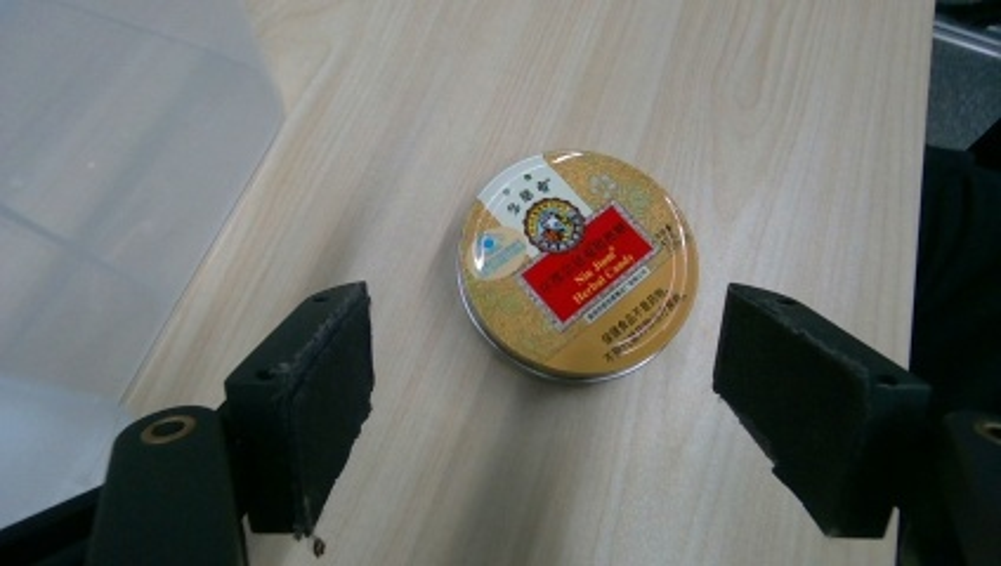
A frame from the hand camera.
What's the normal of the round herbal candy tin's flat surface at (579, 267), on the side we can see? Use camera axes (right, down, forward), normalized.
[0.06, -0.32, -0.95]
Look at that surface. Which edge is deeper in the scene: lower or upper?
The upper edge.
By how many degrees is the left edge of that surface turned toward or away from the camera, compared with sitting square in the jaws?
3 degrees toward the camera.
